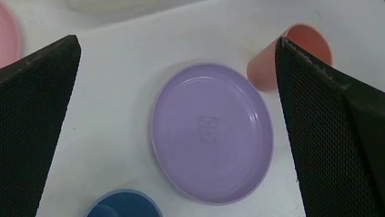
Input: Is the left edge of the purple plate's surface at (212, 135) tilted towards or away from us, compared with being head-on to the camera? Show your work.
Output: Normal (right, down, forward): [0.40, -0.20, -0.90]
Result: towards
